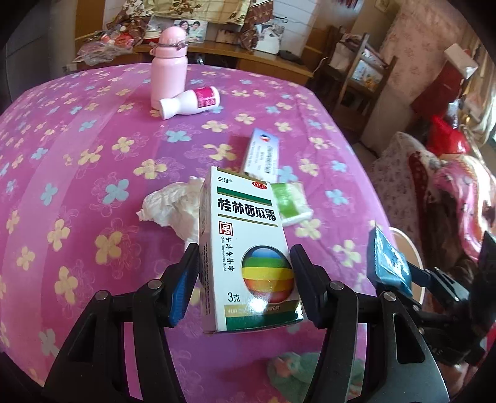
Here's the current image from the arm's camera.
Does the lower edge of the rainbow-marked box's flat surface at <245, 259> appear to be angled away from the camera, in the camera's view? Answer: no
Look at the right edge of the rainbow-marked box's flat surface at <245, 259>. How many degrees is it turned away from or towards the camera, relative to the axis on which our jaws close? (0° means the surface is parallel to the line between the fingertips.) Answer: 24 degrees away
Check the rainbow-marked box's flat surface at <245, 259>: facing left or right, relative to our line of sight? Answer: right
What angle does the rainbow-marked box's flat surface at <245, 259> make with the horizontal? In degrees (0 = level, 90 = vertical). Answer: 11 degrees
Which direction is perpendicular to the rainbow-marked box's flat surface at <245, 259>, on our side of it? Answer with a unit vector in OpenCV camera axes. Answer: x=0.43, y=-0.56, z=-0.70
